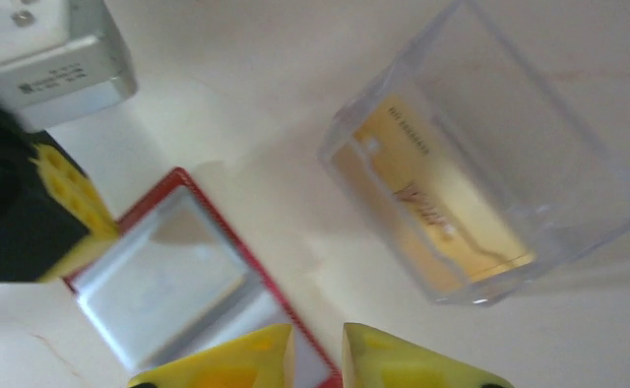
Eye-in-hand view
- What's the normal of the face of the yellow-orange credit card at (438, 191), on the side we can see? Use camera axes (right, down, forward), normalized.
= [-0.69, 0.42, -0.58]
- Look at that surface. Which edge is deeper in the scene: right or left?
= Left
